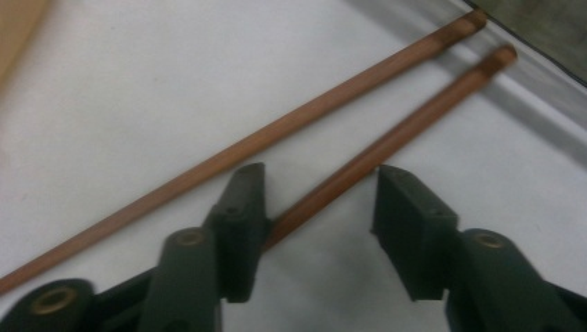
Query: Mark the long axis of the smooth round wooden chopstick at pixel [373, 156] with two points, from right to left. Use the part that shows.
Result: [512, 47] and [259, 244]
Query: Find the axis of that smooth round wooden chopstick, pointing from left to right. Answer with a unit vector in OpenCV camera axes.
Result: [0.79, -0.61, 0.00]
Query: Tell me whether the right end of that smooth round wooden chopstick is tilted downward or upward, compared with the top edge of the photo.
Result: upward
